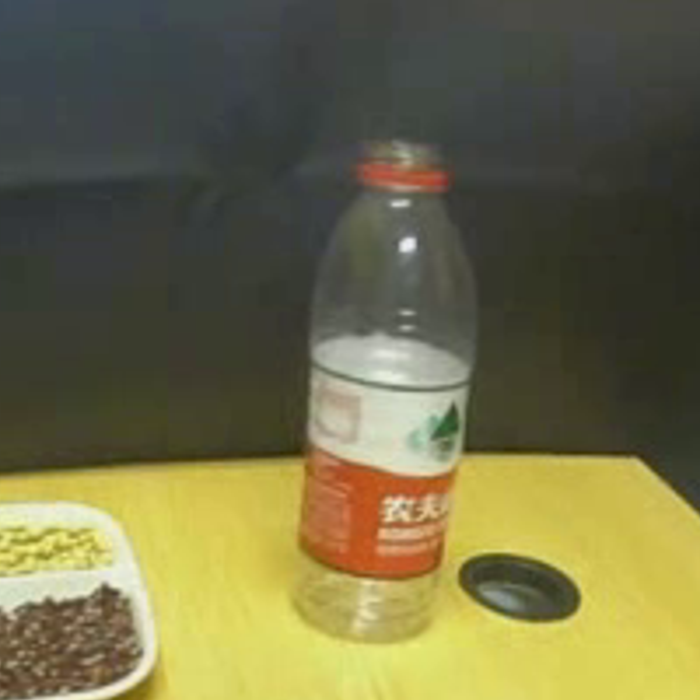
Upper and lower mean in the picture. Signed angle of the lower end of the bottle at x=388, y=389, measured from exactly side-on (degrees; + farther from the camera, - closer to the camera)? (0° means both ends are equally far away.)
11
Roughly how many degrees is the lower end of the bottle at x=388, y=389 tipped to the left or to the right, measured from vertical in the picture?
to the left by 4 degrees
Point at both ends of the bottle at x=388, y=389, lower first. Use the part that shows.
x=362, y=639 and x=395, y=140
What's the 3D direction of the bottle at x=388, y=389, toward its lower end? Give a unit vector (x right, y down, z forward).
(-0.07, 0.99, 0.15)
